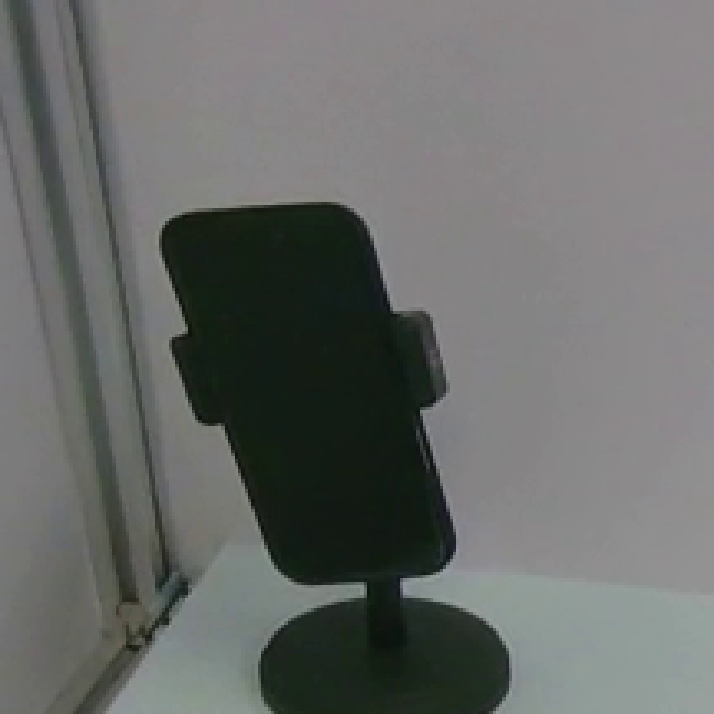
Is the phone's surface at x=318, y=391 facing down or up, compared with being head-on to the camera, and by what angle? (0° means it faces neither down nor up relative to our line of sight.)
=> Down by 19°
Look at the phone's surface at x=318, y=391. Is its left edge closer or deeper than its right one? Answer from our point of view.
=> Deeper
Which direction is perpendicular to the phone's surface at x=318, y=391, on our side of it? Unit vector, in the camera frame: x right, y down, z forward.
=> (-0.30, 0.28, -0.91)
